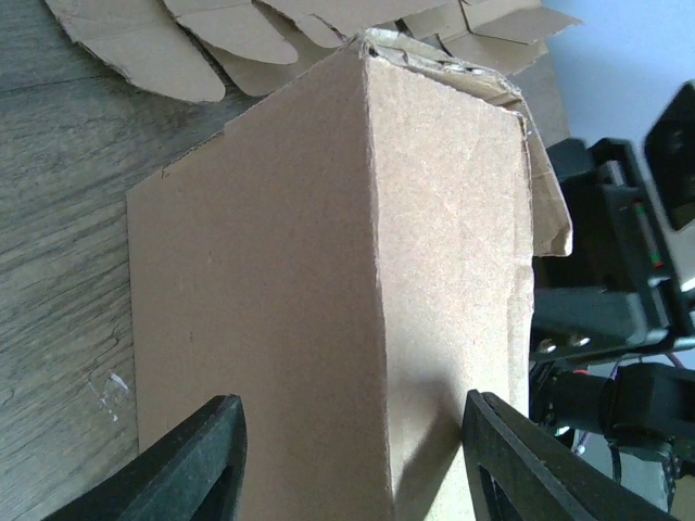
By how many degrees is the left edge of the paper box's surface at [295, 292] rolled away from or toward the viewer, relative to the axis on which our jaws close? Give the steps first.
Normal (right, down, forward): x=-0.75, y=0.02, z=-0.66
Line between the fingertips: x=1.00, y=-0.01, z=-0.02
Result: Away by 48 degrees
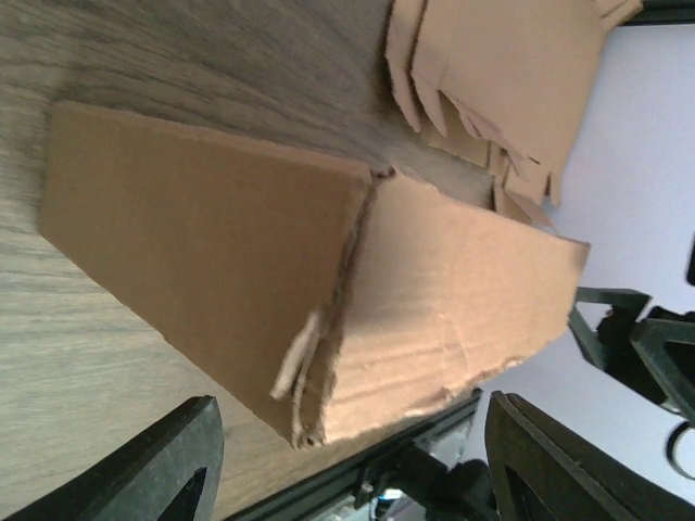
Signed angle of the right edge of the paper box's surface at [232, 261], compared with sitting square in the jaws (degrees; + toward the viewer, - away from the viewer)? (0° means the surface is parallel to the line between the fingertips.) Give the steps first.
Normal (right, down, forward): x=-0.63, y=0.00, z=-0.78
Line between the fingertips: x=1.00, y=-0.01, z=-0.02
Result: 38
